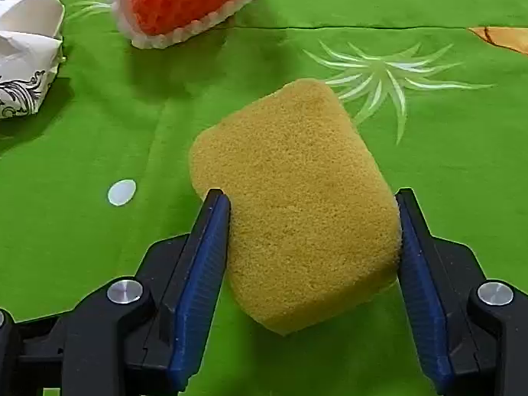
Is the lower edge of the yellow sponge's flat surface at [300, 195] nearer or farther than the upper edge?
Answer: Nearer
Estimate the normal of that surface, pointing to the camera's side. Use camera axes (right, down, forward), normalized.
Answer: x=-0.33, y=-0.47, z=-0.82
